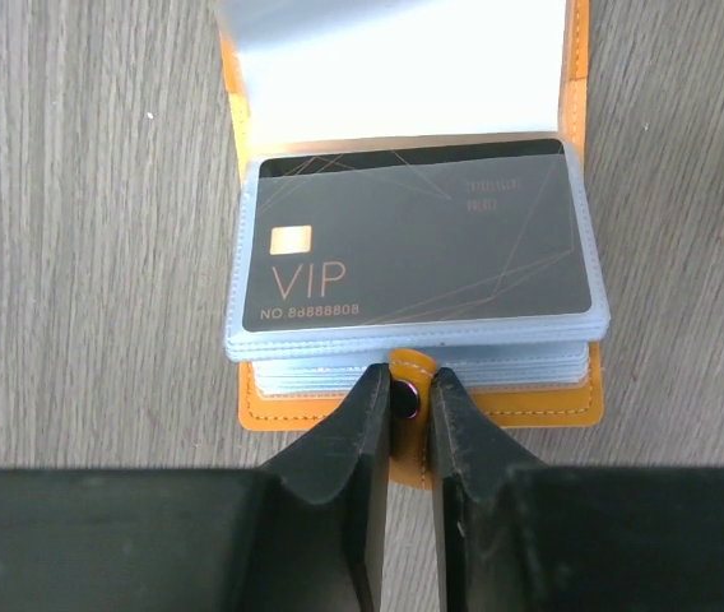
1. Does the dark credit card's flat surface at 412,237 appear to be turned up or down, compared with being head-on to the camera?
Up
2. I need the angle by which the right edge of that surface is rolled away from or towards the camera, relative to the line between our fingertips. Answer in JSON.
{"direction": "towards", "degrees": 5}
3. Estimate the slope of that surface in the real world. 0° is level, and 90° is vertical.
41°
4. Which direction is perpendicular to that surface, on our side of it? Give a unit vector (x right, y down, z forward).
(-0.18, -0.45, -0.87)
